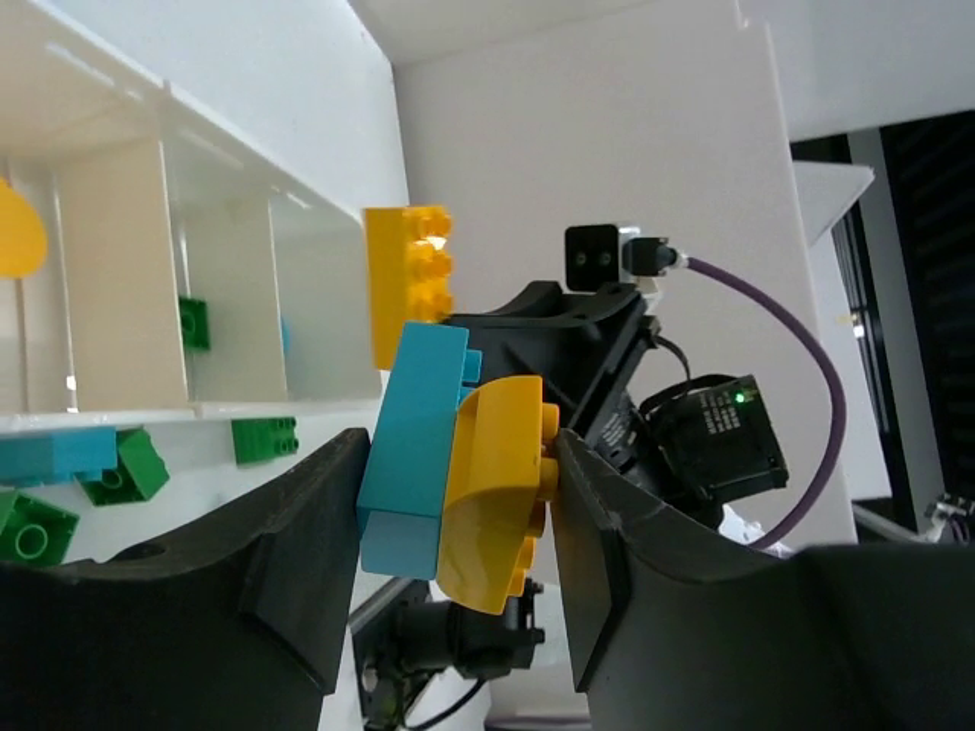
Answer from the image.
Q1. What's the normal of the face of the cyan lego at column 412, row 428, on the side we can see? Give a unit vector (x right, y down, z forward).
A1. x=0.08, y=-0.75, z=-0.66

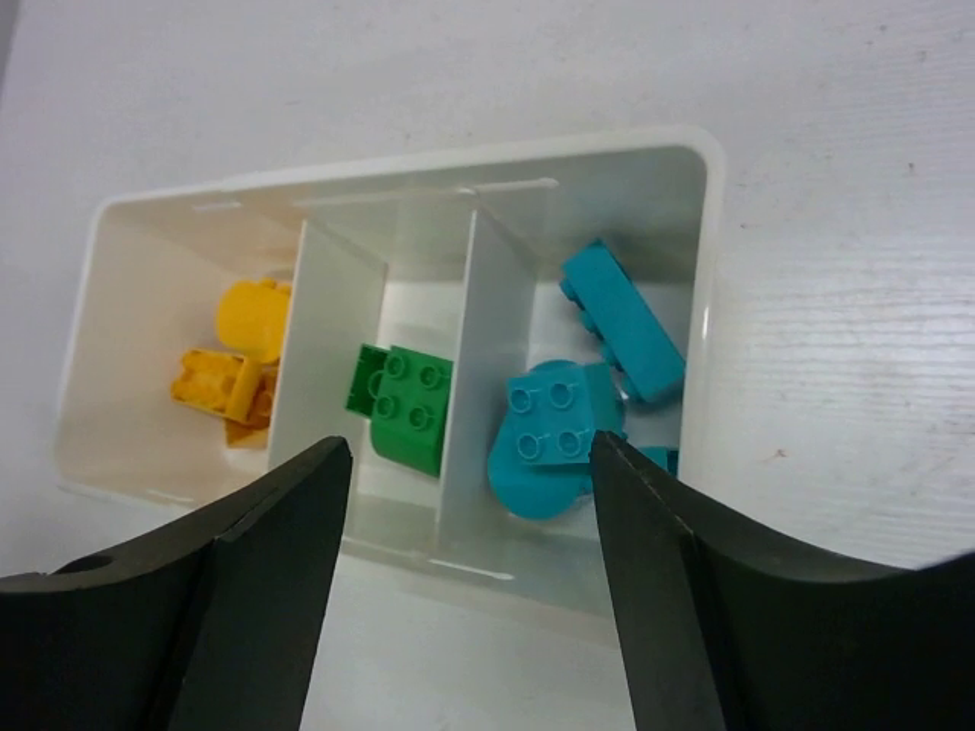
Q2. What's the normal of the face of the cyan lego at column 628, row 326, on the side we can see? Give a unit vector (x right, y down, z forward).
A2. x=-0.43, y=-0.14, z=-0.89

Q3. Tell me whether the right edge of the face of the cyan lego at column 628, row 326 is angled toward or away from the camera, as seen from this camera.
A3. Toward

